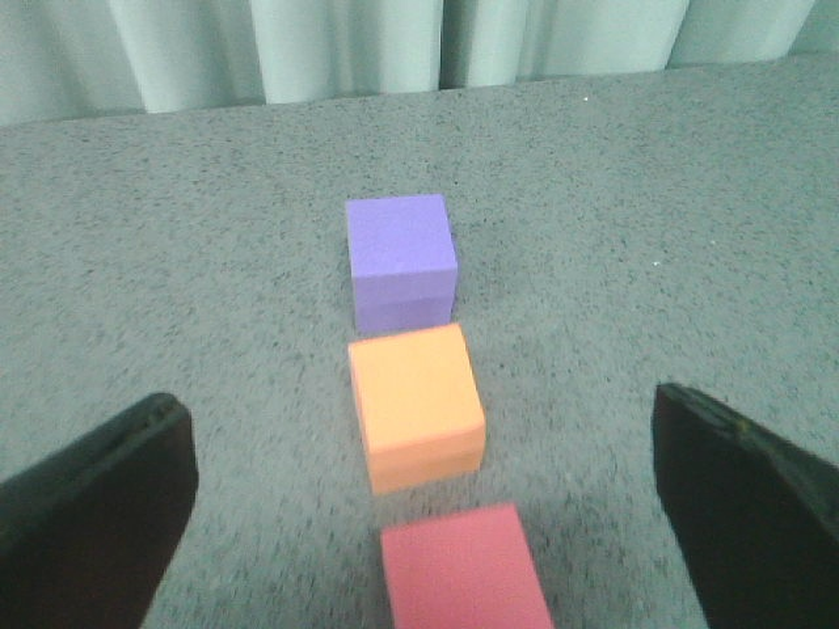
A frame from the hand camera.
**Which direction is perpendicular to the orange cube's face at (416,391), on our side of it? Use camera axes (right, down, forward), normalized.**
x=0.02, y=-0.57, z=-0.82

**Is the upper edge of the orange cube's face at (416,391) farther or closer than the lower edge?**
Farther.

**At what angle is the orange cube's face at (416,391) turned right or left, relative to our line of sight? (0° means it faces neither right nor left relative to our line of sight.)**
1 degree right.

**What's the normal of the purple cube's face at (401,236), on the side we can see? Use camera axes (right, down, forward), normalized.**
x=0.03, y=-0.56, z=-0.83

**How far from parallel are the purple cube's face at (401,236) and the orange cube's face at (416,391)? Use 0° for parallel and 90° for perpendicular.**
1 degree.

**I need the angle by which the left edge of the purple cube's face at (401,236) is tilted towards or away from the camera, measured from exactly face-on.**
0 degrees.

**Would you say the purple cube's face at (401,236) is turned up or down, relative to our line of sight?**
Up.

